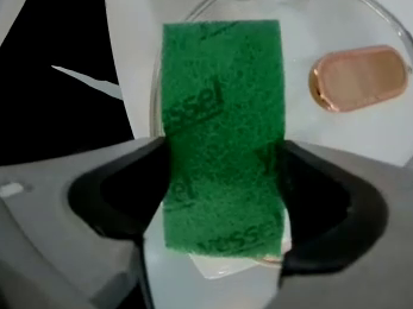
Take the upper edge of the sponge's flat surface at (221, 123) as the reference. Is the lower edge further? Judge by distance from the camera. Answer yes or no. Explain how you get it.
Normal (right, down, forward): x=-0.11, y=0.37, z=-0.92
Result: Yes

